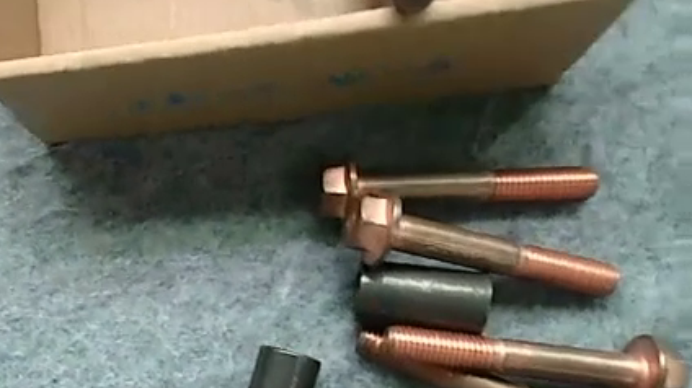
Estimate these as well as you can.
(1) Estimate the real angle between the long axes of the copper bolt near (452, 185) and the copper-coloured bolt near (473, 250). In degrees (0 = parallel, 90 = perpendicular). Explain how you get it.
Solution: Ends: left (323, 187); right (597, 185)
Axis, right to left (right, down, forward): (-0.98, -0.02, -0.20)
Other ends: right (617, 283); left (346, 221)
Other axis, left to right: (0.92, 0.24, 0.31)
Result: 15 deg.
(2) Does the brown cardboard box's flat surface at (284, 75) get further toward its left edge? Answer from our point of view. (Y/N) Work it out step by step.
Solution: Normal (right, down, forward): (0.10, 0.96, -0.25)
Result: N
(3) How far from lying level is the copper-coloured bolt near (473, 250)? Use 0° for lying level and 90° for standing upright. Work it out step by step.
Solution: Ends: left (346, 221); right (617, 283)
Axis, right to left (right, down, forward): (-0.92, -0.24, -0.31)
Up: (0.08, -0.25, -0.97)
Result: 17 deg.
